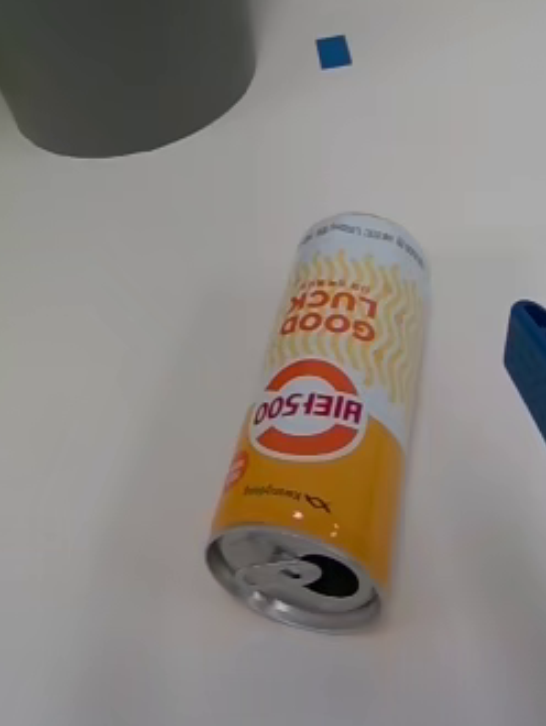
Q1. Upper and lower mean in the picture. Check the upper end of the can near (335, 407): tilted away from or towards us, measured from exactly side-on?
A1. Away from us.

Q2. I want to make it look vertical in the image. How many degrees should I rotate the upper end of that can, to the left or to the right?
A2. Turn it to the left by 11°.

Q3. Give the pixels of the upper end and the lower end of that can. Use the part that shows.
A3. (372, 215) and (292, 624)

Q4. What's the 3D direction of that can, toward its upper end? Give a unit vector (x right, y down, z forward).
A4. (0.23, -0.80, 0.56)

